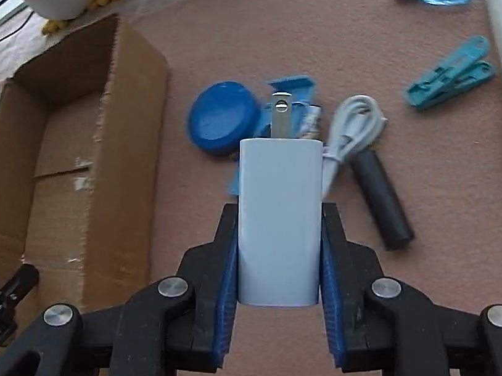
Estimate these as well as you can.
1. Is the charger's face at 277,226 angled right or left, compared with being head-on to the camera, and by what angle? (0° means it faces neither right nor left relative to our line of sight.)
0°.
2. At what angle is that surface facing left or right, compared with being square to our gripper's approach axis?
0°.
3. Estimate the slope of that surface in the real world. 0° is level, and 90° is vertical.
25°.
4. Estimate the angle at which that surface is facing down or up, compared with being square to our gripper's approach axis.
31° up.
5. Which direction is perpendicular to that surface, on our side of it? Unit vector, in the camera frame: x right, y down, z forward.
[-0.07, -0.09, -0.99]
